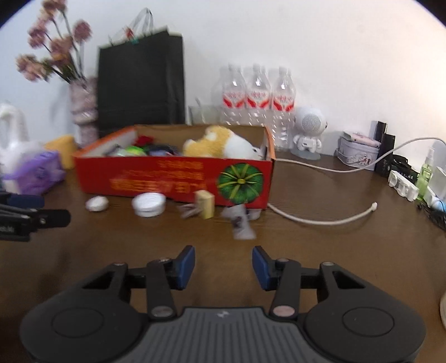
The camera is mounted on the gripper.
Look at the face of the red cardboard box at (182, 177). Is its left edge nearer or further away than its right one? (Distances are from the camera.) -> further away
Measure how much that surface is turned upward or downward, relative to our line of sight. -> 28° downward
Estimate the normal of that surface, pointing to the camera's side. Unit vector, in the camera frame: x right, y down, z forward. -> [-0.15, 0.45, -0.88]
